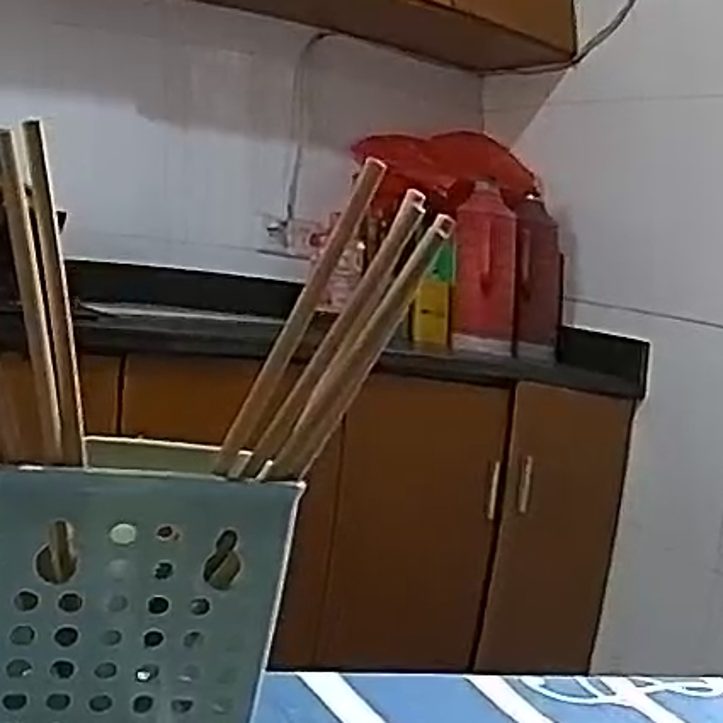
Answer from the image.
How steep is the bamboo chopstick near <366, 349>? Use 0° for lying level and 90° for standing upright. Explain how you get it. Ends: upper <442, 214>; lower <284, 482>
Axis, lower to upper (right, down, forward): [0.53, -0.83, -0.19]
Up: [0.14, -0.99, -0.05]
Result: 64°
